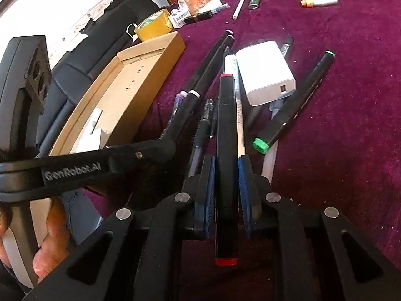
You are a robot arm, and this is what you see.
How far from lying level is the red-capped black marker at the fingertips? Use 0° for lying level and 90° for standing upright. 2 degrees
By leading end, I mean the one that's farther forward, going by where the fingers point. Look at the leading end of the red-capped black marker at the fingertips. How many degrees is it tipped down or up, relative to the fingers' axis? 38 degrees up
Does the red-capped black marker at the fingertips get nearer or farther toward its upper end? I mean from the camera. Farther
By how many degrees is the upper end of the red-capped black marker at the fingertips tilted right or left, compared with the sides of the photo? 1 degree right
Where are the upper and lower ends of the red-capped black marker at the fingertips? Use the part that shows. 228,58 and 225,265
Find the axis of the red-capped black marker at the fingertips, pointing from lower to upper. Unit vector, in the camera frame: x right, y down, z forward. x=0.08, y=-0.90, z=0.42
